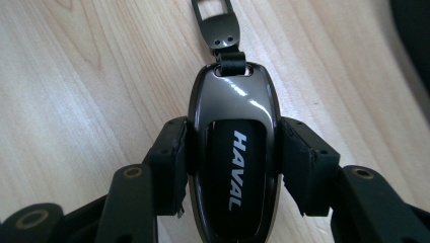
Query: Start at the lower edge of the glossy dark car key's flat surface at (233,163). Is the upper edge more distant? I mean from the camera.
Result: no
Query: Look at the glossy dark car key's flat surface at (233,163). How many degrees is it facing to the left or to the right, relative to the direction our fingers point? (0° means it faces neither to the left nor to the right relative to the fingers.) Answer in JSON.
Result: {"direction": "left", "degrees": 3}
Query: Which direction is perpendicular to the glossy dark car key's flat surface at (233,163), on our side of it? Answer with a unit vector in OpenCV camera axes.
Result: x=-0.05, y=0.09, z=-0.99
